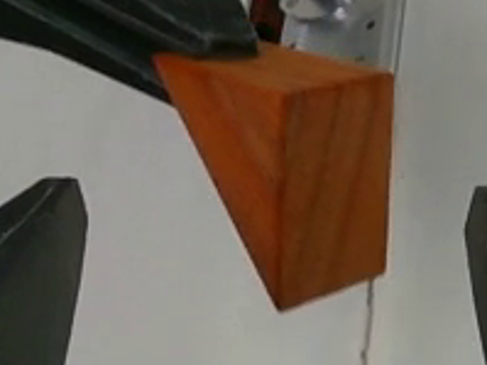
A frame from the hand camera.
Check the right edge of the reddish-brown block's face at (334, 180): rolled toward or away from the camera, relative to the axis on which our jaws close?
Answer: away from the camera
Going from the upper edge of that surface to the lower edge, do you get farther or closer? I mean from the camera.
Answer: farther
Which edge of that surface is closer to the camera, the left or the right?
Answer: the left edge
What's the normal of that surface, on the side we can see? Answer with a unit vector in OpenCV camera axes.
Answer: [0.54, 0.23, -0.81]
